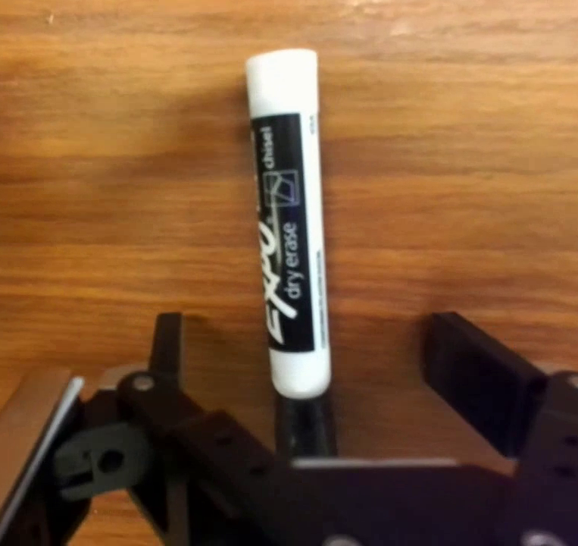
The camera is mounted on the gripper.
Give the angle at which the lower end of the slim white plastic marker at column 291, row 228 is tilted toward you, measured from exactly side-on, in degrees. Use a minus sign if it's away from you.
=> -13
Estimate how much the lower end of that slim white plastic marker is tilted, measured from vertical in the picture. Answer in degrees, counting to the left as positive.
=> -3
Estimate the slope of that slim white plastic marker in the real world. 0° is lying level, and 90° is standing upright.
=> 5°
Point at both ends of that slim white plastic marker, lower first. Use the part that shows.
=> column 300, row 399 and column 281, row 50
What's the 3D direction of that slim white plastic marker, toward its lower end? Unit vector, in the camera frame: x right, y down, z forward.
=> (0.05, 0.96, 0.28)
